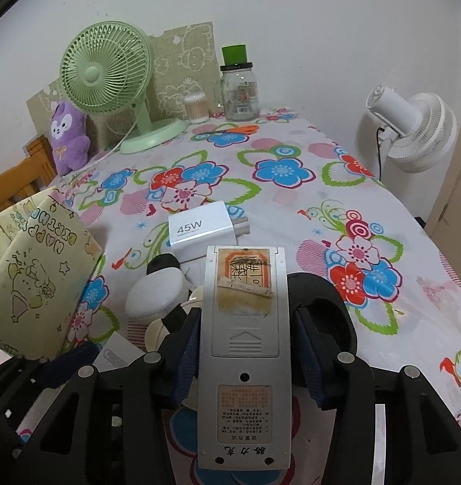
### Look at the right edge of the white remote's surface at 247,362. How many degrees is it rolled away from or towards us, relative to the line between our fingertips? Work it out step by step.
Normal (right, down, forward): x=-0.07, y=-0.57, z=-0.82
Line between the fingertips: x=1.00, y=0.00, z=-0.08
Result: 0 degrees

